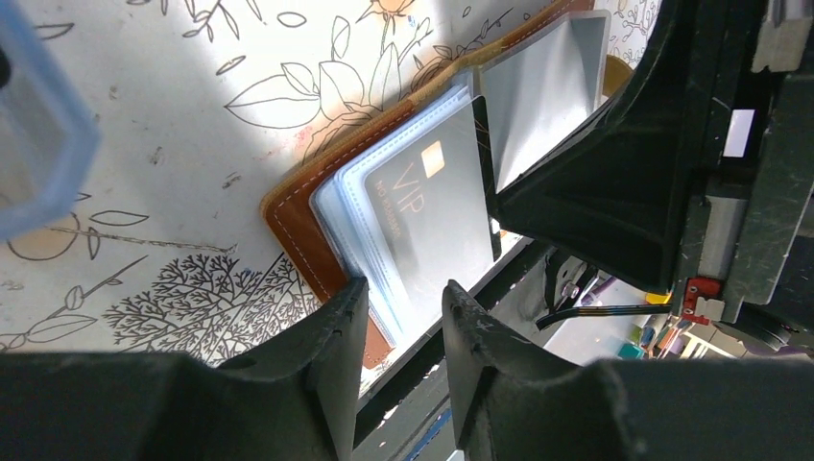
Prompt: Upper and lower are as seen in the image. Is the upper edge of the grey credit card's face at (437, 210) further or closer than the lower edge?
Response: Closer.

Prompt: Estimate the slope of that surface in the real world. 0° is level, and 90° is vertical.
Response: 2°.

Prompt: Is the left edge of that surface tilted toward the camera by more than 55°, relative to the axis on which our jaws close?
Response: No.

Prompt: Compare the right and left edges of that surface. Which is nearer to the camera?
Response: Left.

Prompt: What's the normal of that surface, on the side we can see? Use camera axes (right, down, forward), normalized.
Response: (0.68, 0.38, -0.63)

